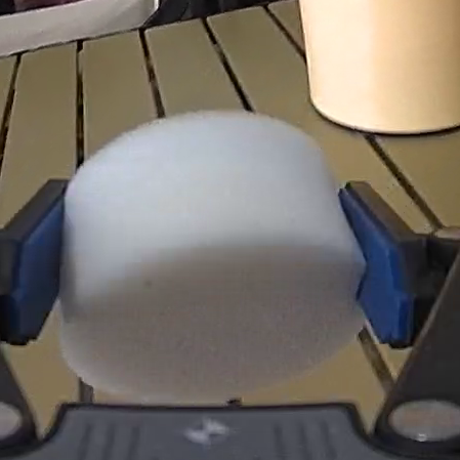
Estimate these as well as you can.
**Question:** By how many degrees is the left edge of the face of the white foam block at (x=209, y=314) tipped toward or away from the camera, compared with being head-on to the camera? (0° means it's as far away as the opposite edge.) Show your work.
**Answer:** Normal (right, down, forward): x=0.15, y=0.63, z=-0.76
Result: toward the camera by 11°

